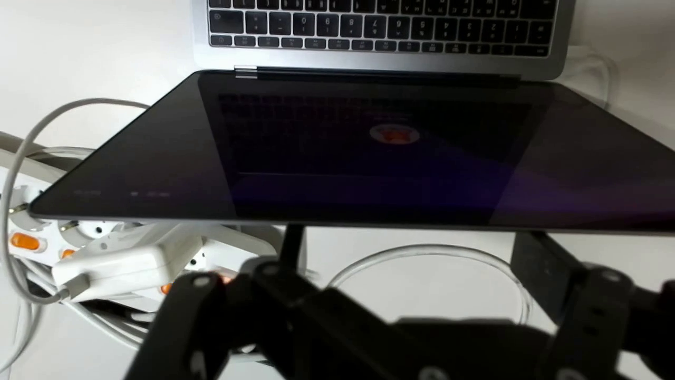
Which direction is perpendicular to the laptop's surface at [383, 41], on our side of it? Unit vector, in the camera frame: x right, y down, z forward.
x=-0.02, y=0.24, z=-0.97
